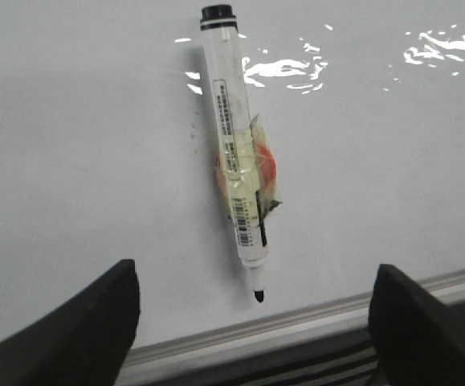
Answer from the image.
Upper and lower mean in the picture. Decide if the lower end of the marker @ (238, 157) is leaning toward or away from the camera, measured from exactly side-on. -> Away.
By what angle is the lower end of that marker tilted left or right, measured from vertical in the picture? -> Right by 9°.
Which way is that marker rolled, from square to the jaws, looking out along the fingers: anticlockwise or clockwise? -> Anticlockwise.
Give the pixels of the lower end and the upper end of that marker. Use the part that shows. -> (261, 302) and (214, 5)
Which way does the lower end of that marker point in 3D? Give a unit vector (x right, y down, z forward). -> [0.16, 0.94, 0.29]
